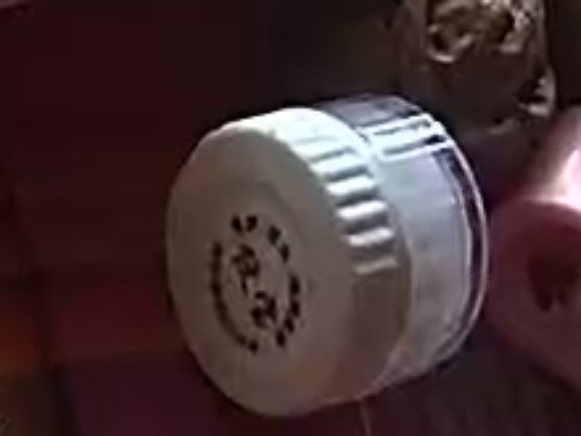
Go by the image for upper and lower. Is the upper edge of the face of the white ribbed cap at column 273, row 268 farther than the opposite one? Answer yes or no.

no

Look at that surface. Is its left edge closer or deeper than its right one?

deeper

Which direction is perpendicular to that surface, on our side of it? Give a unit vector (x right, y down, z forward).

[-0.72, 0.18, -0.67]

